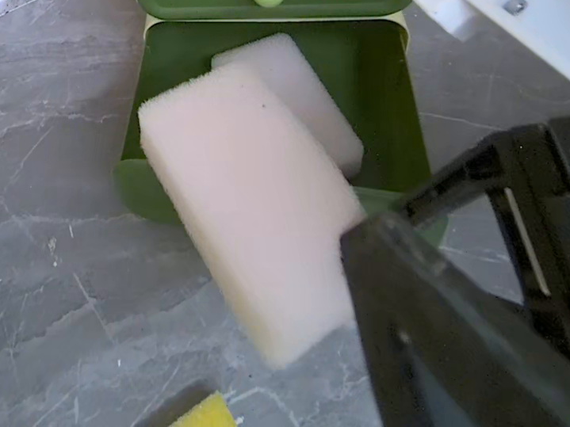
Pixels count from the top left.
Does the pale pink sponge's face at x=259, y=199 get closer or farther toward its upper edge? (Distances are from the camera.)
farther
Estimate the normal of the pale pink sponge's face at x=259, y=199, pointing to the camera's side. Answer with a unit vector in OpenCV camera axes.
(0.13, -0.30, -0.95)
